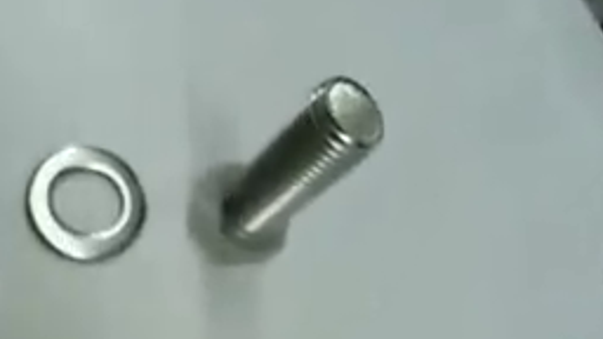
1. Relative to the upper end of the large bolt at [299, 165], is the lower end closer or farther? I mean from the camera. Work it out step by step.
Ends: lower [225, 235]; upper [369, 92]
Axis, upper to lower (right, down, forward): x=-0.54, y=0.49, z=0.69
Result: farther
